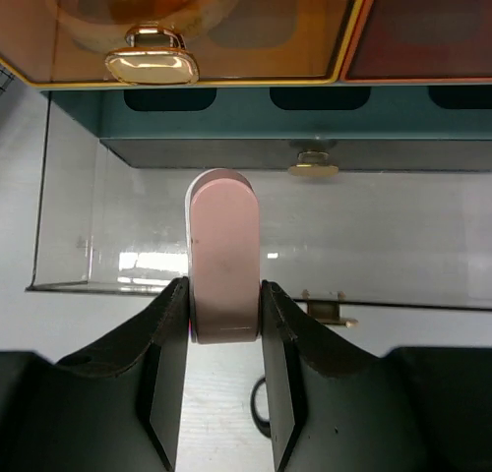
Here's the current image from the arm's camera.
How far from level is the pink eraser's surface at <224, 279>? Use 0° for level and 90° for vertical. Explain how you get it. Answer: Normal (right, down, forward): x=0.11, y=0.24, z=-0.97
Up: x=-0.05, y=-0.09, z=-0.99
Result: 21°.
